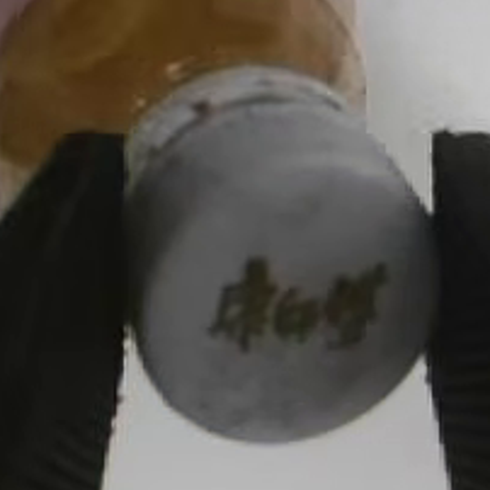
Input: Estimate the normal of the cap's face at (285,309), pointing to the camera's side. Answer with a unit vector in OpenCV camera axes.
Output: x=0.22, y=0.42, z=-0.88
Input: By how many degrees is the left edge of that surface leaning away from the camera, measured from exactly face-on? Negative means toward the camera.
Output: -16
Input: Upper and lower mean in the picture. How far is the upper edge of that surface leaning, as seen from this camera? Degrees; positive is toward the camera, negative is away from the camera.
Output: 29
